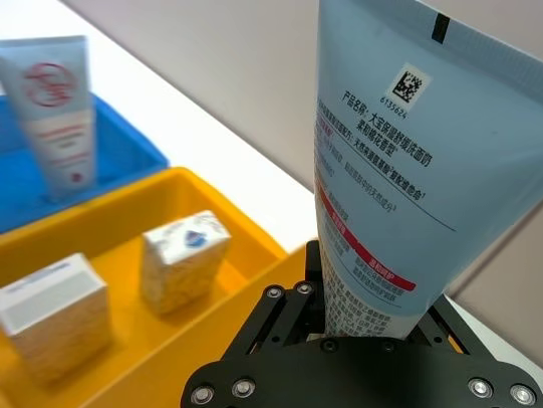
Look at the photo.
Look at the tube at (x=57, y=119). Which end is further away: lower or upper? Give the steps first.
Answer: Ends: lower (x=73, y=197); upper (x=38, y=31)
Axis, upper to lower (right, down, forward): (-0.22, 0.68, 0.70)
Result: lower
